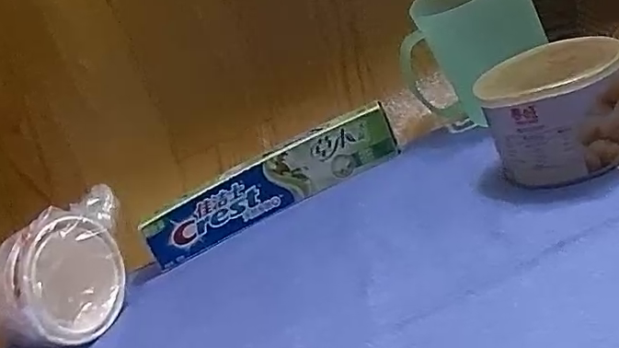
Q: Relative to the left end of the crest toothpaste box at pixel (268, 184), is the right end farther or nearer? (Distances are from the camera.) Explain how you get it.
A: Ends: right (391, 123); left (150, 253)
Axis, left to right (right, down, forward): x=0.90, y=-0.43, z=-0.11
Result: Nearer.
